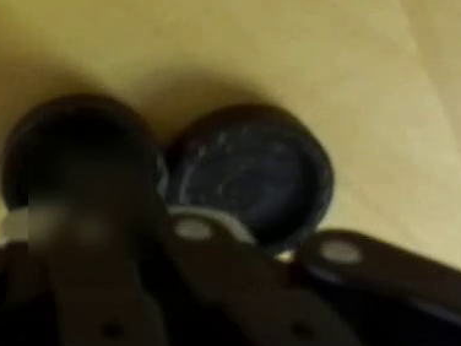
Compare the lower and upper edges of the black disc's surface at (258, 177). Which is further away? lower
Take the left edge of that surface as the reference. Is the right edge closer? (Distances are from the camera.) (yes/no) no
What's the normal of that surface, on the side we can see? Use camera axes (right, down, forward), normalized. x=0.24, y=0.48, z=-0.85
